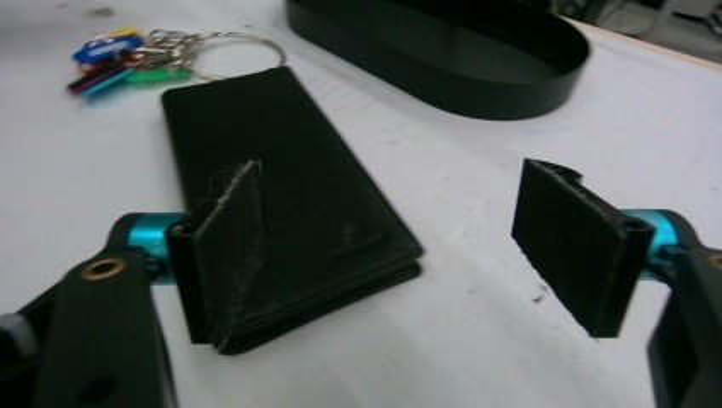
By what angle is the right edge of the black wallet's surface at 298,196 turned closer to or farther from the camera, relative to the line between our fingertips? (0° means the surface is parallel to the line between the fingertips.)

1° closer to the camera.

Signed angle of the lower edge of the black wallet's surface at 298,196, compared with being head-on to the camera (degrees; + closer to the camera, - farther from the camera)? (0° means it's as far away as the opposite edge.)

42

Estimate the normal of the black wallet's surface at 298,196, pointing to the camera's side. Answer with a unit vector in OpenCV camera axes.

(0.00, -0.65, -0.76)

